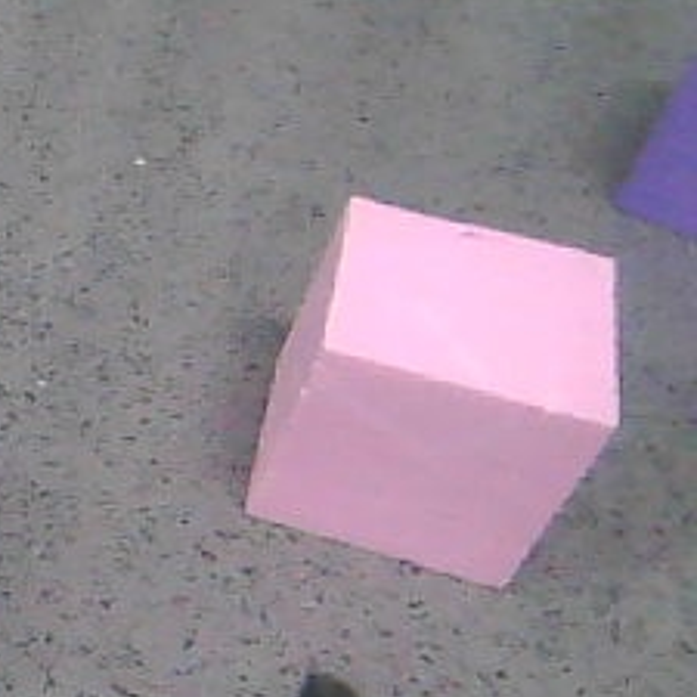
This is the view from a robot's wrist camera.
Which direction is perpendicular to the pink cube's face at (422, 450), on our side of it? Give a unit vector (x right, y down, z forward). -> (-0.10, 0.64, -0.77)
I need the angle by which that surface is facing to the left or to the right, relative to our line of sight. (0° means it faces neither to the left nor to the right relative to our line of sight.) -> left by 6°
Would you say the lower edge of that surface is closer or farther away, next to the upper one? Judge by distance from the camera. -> farther away
